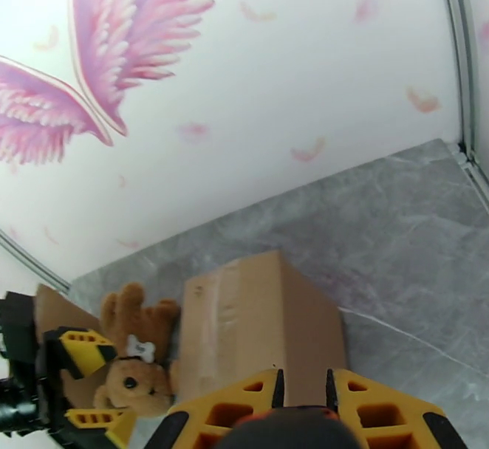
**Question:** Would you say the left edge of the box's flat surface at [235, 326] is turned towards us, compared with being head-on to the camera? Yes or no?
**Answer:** No

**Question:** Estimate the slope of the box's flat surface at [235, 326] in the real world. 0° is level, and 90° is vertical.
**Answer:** 3 degrees

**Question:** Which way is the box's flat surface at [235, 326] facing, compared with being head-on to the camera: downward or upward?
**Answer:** Up

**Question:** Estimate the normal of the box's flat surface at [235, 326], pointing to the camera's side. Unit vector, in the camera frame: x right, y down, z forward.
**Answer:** (-0.53, -0.57, -0.63)

